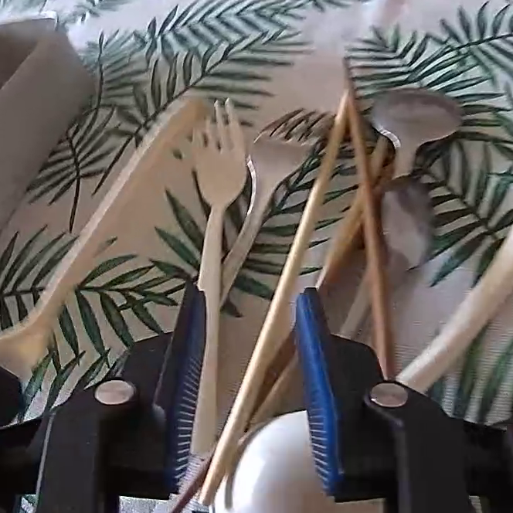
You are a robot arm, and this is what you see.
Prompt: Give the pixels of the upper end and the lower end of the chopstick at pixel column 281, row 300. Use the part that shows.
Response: column 349, row 92 and column 204, row 503

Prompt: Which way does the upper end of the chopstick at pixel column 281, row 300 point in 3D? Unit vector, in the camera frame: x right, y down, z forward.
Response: (0.32, -0.81, 0.48)

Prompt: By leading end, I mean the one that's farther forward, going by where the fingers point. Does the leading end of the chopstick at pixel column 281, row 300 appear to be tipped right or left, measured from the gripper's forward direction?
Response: right

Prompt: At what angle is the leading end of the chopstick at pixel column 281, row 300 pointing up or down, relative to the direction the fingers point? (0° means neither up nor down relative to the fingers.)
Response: up by 36°

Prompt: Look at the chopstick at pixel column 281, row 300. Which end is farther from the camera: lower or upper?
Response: the upper end

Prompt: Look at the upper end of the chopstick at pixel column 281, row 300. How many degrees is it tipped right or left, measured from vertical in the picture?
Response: right by 19°

